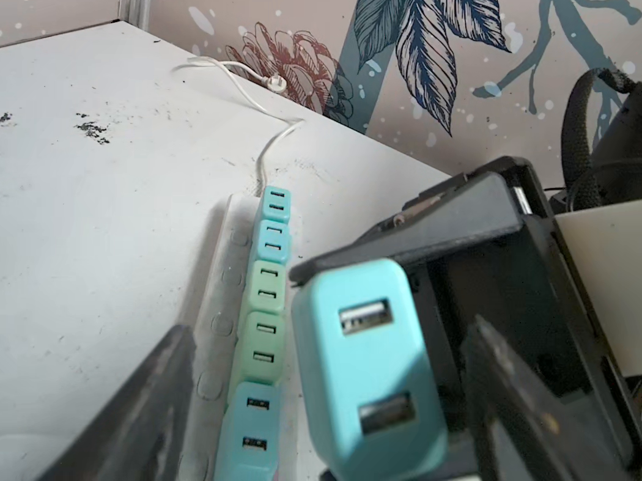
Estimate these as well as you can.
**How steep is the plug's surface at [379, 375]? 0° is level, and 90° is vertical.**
37 deg

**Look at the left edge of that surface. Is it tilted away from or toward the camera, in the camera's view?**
Toward

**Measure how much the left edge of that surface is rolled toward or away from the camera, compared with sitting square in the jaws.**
Toward by 6 deg

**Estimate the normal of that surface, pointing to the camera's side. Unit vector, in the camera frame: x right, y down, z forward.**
[0.09, -0.19, -0.98]

